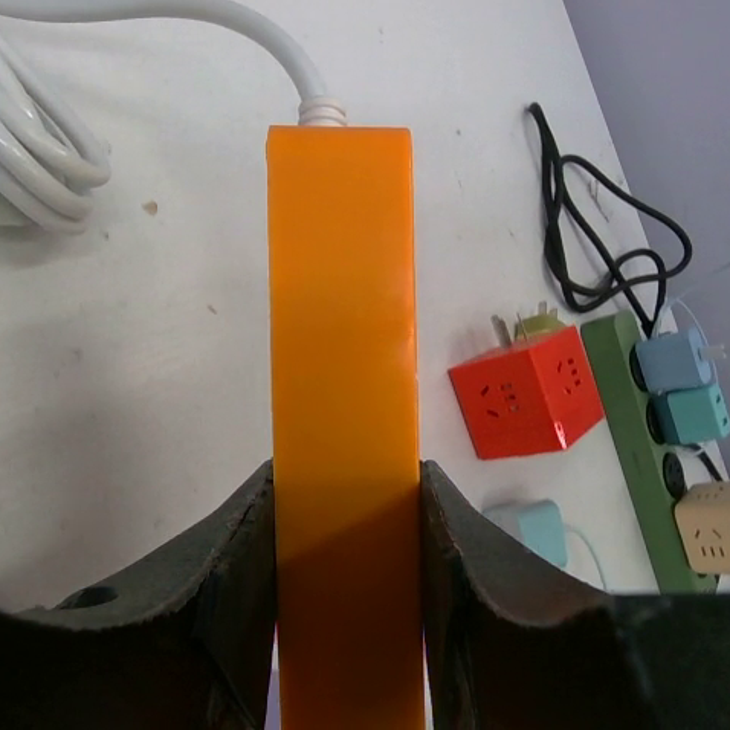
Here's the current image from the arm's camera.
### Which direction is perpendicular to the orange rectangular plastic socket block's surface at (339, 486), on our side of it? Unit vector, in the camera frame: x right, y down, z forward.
(0.05, 0.01, -1.00)

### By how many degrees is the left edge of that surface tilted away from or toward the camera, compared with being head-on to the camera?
Toward by 1 degree.

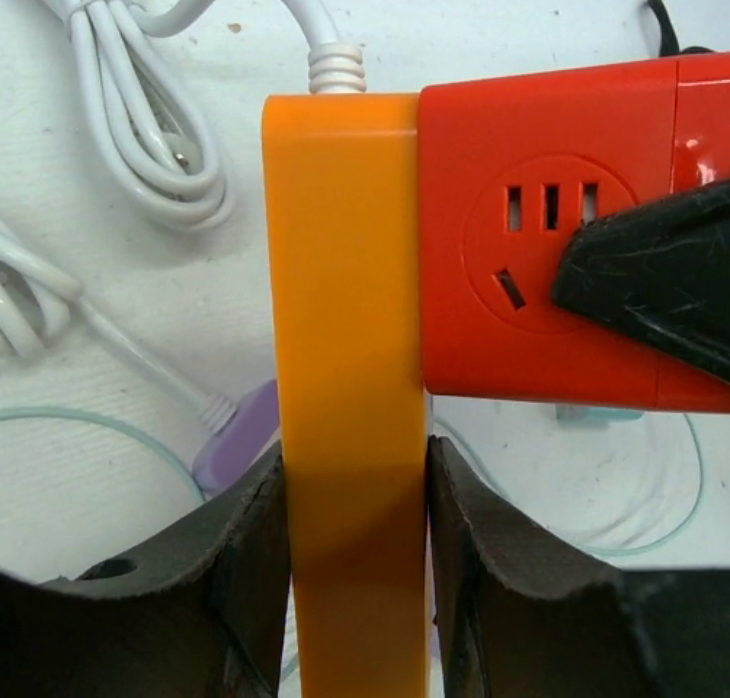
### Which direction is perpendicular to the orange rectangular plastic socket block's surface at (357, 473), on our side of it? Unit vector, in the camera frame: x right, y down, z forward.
(-0.04, 0.21, -0.98)

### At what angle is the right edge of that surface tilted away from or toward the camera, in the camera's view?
Toward by 3 degrees.

